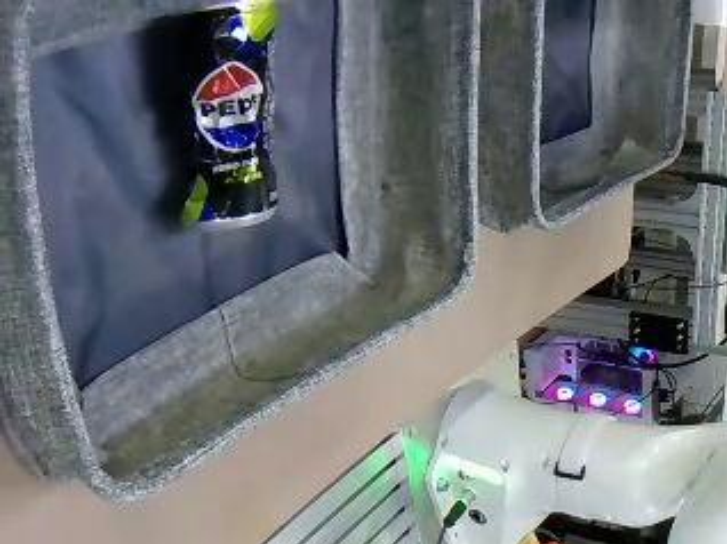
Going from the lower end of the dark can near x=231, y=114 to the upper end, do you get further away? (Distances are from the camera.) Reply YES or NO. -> NO
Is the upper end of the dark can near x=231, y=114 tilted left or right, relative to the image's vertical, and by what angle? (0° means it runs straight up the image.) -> 0°
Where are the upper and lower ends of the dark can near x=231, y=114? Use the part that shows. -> x=235, y=2 and x=235, y=226
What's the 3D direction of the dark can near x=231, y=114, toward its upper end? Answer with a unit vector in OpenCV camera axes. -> x=-0.05, y=-0.94, z=-0.33
